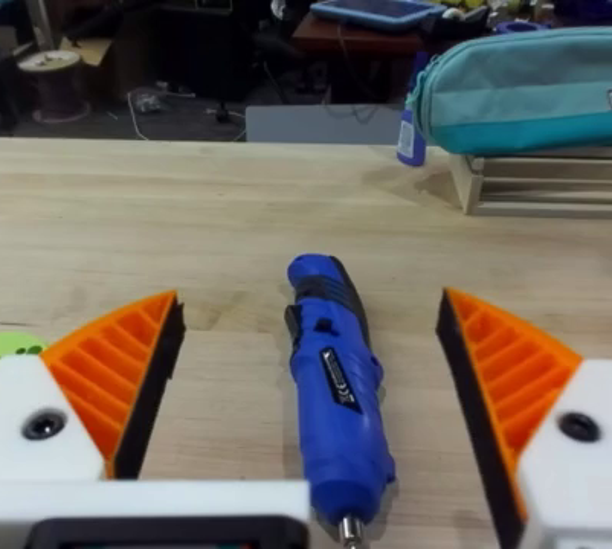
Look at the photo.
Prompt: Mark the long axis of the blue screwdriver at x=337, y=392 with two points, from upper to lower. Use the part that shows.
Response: x=318, y=253 and x=358, y=548

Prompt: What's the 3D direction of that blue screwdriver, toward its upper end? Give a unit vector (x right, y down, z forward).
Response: x=-0.06, y=-0.61, z=0.79

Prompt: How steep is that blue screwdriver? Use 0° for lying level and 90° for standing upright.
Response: 1 degree

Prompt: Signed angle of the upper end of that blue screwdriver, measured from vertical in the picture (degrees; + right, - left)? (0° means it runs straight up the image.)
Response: -8

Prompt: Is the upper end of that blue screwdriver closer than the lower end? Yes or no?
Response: No

